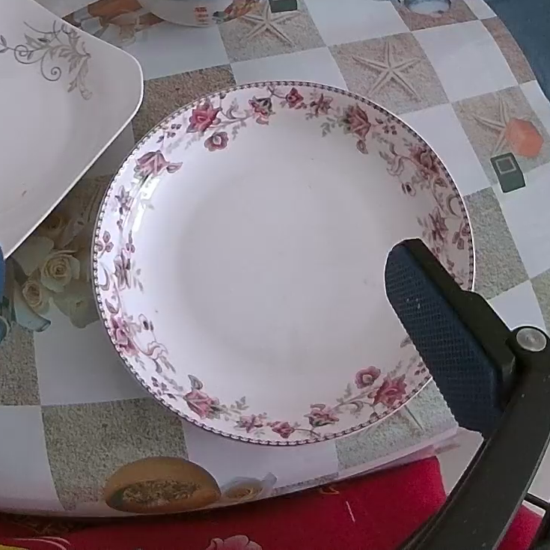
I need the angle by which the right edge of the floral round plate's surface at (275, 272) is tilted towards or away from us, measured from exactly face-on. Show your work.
Normal (right, down, forward): (0.10, -0.24, -0.97)
Result: 6° away.
